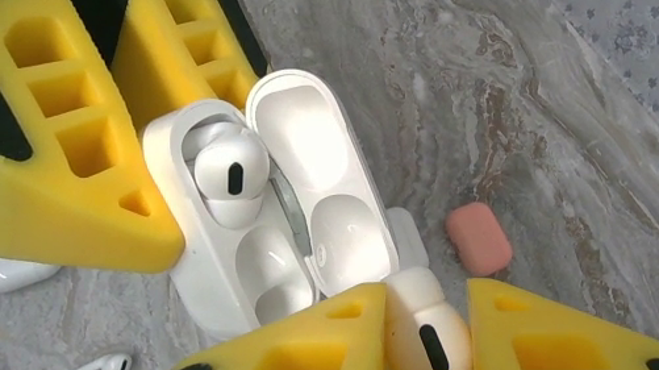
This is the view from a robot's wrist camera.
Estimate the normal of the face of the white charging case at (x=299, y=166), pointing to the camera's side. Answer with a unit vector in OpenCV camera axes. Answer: (0.19, 0.00, -0.98)
